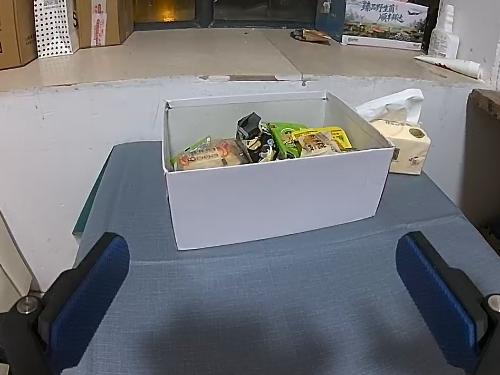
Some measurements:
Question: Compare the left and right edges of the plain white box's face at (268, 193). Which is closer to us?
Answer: Left.

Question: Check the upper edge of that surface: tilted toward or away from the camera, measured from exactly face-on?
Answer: Toward.

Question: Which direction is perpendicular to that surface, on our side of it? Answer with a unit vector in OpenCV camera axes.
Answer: (0.24, 0.60, -0.77)

